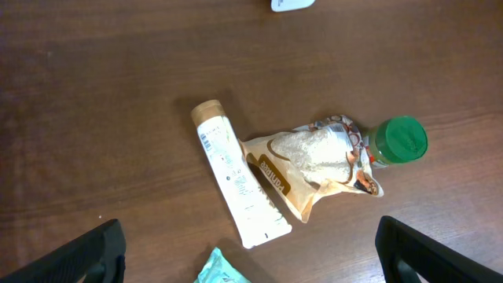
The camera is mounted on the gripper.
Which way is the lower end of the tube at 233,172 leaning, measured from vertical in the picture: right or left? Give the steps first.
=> Ends: lower 265,244; upper 201,103
Result: right
